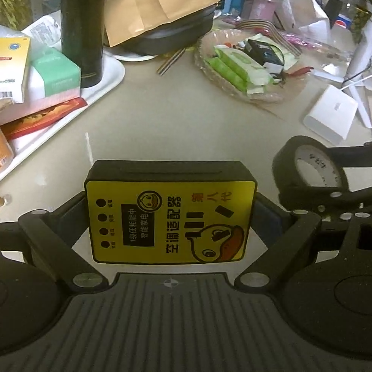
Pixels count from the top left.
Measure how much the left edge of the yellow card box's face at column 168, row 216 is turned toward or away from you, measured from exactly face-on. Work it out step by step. Normal (right, down, forward): x=0.11, y=0.32, z=-0.94
Result: Toward by 3°
